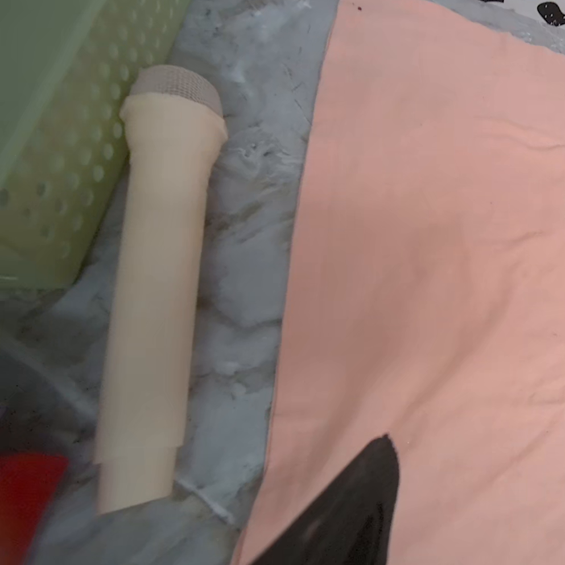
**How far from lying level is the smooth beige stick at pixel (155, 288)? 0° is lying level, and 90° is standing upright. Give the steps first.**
Ends: upper (175, 95); lower (133, 505)
Axis, lower to upper (right, down, forward): x=-0.02, y=-0.96, z=0.28
Up: x=-0.11, y=-0.36, z=-0.93
Result: 5°

